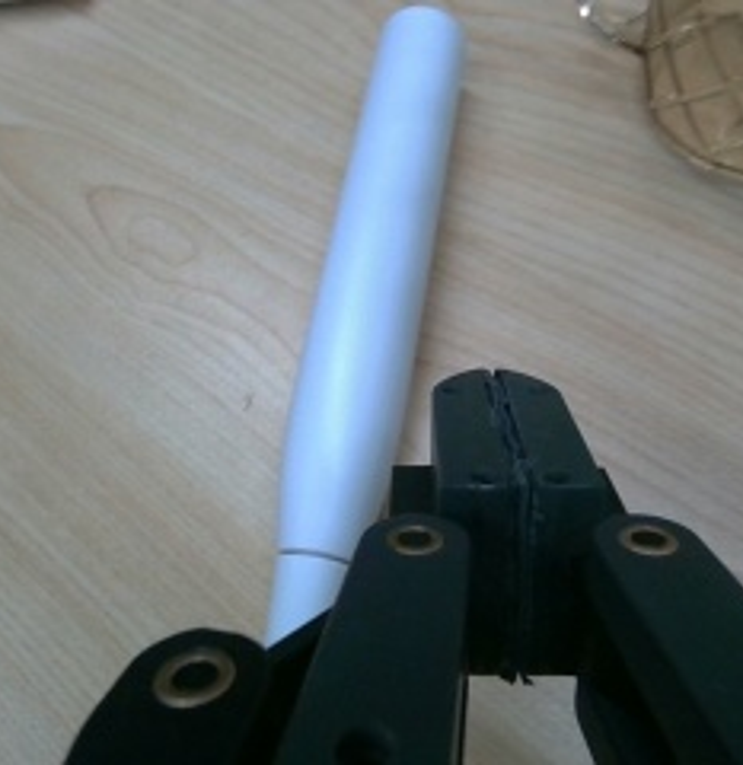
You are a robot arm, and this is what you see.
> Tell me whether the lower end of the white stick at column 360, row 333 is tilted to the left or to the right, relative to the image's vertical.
To the left.
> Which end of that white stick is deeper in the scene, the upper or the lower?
The upper end.
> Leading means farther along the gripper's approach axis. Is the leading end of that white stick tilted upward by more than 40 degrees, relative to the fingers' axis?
Yes.
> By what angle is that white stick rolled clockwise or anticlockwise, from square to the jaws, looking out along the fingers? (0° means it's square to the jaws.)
Clockwise by 11 degrees.
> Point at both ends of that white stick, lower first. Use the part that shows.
column 294, row 646 and column 430, row 8
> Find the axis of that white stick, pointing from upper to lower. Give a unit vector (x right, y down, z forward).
[-0.19, 0.93, -0.32]
